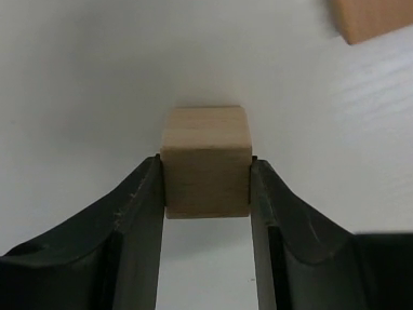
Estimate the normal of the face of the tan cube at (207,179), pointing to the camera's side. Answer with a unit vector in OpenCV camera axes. x=0.00, y=0.35, z=-0.94
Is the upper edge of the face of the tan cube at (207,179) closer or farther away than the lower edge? closer
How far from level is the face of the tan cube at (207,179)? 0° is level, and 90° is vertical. 12°
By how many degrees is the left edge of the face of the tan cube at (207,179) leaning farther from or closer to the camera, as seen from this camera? 0°
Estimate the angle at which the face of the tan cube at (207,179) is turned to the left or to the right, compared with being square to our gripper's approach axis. right by 3°
